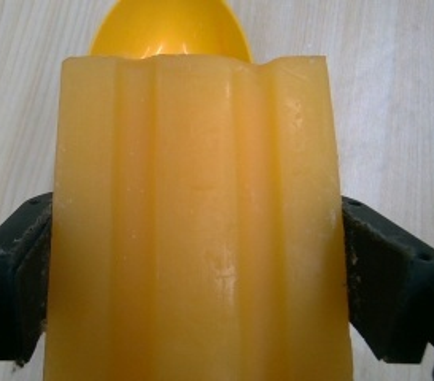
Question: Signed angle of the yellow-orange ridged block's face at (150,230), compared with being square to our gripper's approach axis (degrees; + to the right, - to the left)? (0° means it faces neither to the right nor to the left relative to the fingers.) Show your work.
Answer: Normal (right, down, forward): [0.04, -0.13, -0.99]
Fingers: [-0.16, -0.32, 0.94]
Result: -8

